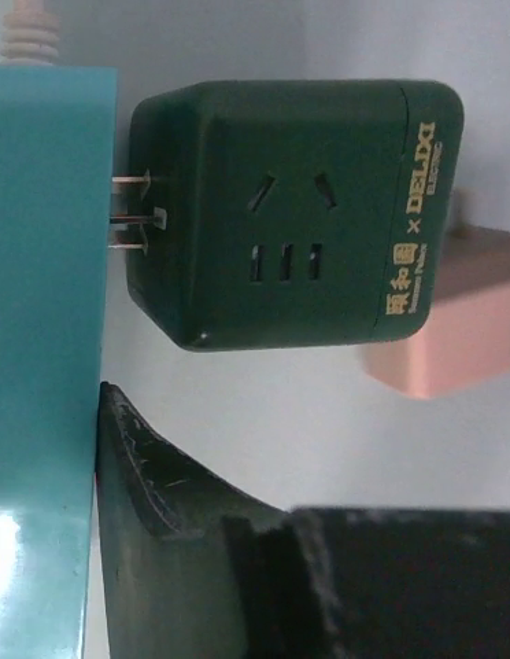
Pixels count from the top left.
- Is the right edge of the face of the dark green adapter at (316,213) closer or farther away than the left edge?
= Farther away
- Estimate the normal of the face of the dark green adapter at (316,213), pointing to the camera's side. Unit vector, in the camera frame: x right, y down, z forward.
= (0.45, 0.26, -0.86)
